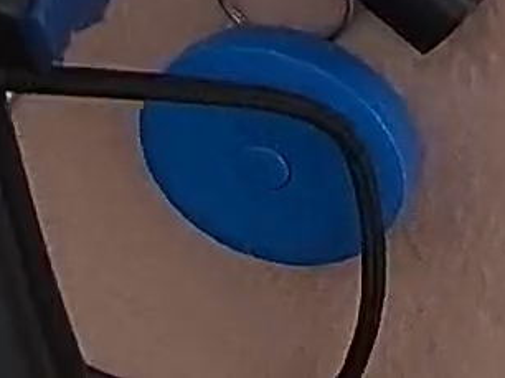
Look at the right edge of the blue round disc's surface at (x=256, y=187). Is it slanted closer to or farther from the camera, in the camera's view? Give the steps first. Normal (right, down, forward): (-0.38, 0.54, -0.75)
Result: Closer to the camera
